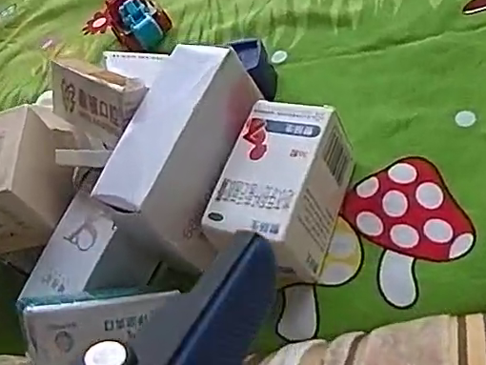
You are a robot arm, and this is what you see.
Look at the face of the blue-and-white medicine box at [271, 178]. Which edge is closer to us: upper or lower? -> lower
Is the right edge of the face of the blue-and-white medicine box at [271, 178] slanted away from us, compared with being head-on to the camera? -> no
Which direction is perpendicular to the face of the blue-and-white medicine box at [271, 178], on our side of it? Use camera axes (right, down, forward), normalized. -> [-0.40, -0.52, -0.75]
